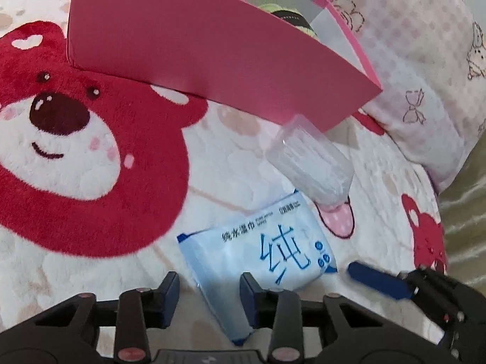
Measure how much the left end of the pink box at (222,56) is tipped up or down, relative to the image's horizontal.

Up by 14 degrees

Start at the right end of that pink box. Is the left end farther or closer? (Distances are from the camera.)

Closer

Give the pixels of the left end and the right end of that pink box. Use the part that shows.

(64,36) and (371,115)

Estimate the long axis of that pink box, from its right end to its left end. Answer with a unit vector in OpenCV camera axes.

x=-0.92, y=-0.16, z=-0.37

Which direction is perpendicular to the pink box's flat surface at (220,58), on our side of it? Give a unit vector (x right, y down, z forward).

x=0.02, y=0.90, z=-0.43

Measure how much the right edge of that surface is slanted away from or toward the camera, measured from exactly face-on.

0 degrees

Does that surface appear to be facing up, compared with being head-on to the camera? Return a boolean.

False

